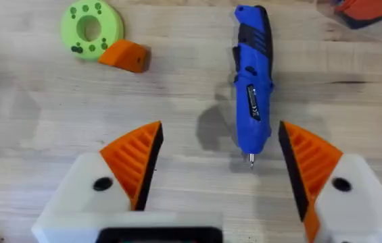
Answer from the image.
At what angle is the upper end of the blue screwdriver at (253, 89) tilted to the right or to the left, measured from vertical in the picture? 1 degree to the right
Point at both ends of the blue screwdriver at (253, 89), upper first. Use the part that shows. (254, 4) and (251, 168)
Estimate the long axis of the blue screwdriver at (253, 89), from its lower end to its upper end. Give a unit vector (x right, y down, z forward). x=0.00, y=-1.00, z=-0.06
